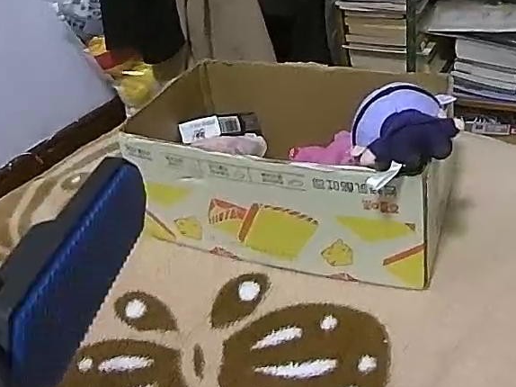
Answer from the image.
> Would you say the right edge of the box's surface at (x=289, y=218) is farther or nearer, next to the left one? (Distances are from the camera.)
nearer
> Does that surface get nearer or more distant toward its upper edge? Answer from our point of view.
nearer
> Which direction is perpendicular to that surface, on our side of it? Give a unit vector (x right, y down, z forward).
(-0.40, 0.64, -0.66)
